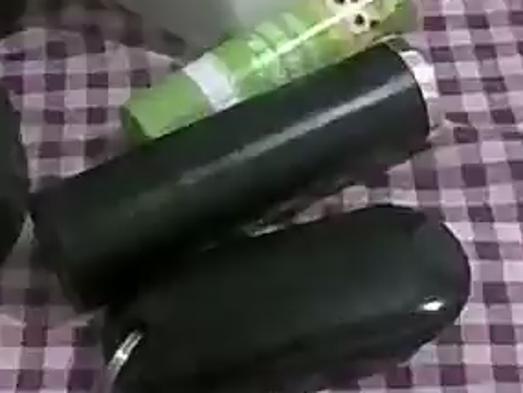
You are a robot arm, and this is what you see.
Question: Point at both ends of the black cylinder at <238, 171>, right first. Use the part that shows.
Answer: <433, 75> and <43, 266>

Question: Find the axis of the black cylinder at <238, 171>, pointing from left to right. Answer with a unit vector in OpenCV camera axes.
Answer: [0.89, -0.44, 0.16]

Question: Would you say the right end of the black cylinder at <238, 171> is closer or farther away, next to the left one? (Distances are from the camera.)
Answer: Farther away.

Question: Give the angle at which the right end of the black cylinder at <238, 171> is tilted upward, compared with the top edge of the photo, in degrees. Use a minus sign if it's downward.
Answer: 26

